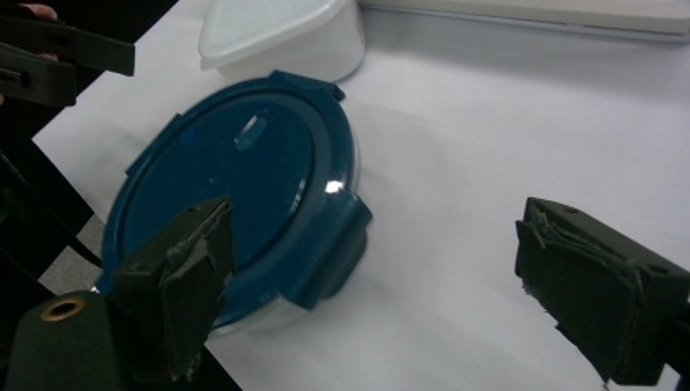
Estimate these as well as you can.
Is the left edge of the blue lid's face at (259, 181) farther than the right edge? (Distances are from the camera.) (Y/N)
Y
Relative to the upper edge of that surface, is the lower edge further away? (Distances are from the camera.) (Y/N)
N
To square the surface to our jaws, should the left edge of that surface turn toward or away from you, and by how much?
turn it 20° toward me
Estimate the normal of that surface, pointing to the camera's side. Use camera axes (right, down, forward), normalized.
x=-0.34, y=-0.48, z=-0.81
